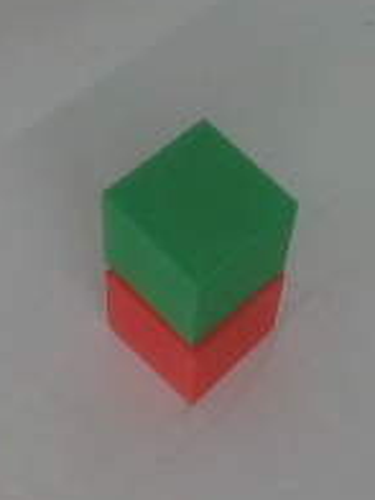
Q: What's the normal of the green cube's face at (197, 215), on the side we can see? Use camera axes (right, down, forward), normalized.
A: [0.07, -0.30, -0.95]
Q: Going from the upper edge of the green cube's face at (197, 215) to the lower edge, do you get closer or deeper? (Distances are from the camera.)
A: closer
